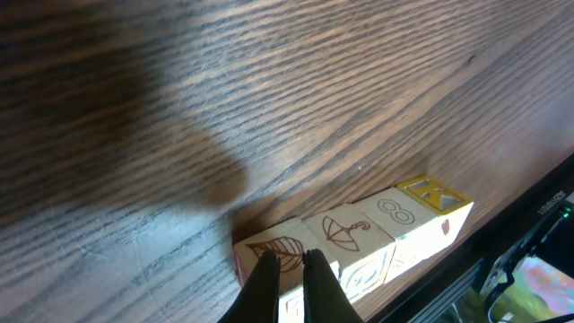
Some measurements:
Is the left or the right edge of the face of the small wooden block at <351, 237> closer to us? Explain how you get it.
Normal (right, down, forward): (0.12, -0.81, -0.58)
Result: the left edge
